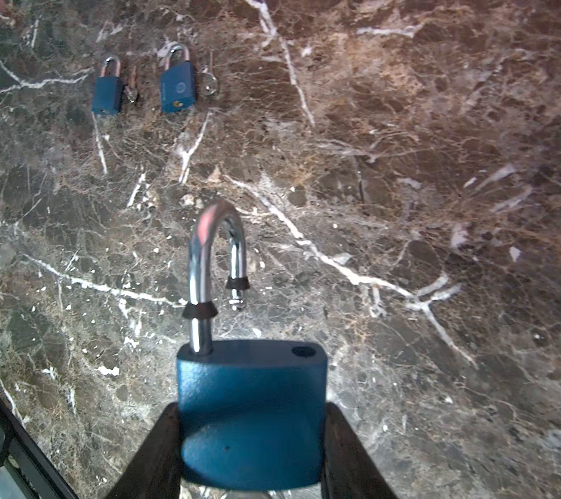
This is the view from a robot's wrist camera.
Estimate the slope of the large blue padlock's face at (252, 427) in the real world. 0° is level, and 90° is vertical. 25°
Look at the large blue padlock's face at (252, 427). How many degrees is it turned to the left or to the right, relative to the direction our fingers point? left by 2°
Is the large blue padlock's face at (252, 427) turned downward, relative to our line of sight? yes
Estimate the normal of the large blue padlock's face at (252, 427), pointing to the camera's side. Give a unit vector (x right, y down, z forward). [0.09, 0.10, -0.99]
